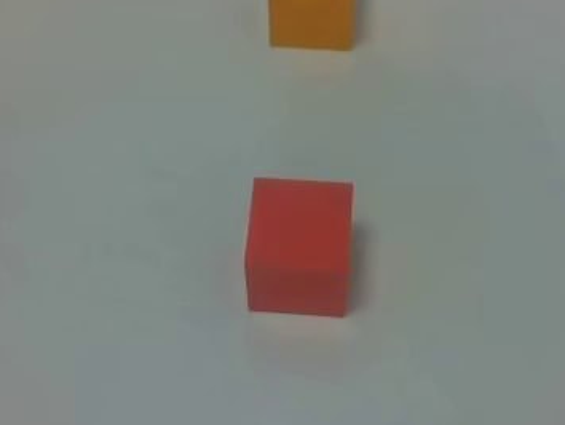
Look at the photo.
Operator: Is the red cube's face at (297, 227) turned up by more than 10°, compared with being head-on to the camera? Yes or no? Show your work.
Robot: Normal (right, down, forward): (0.00, -0.52, -0.85)
Result: Yes
